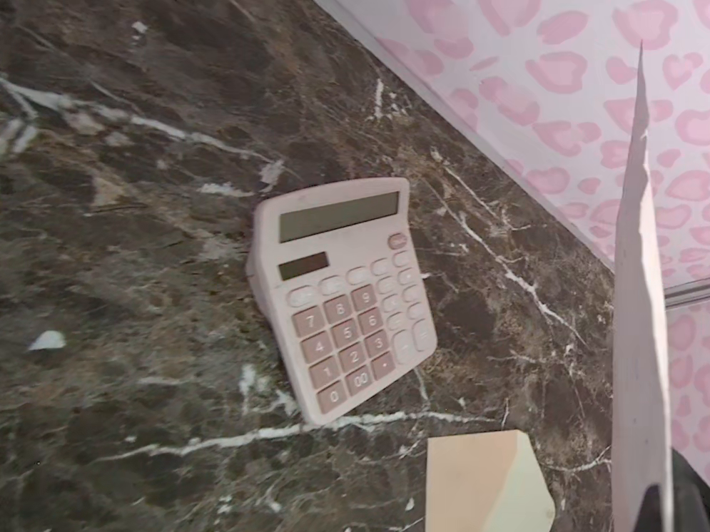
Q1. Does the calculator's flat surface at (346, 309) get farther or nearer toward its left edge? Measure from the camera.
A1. Nearer.

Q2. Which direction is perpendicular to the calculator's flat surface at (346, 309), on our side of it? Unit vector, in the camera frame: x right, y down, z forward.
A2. (0.65, -0.09, -0.76)

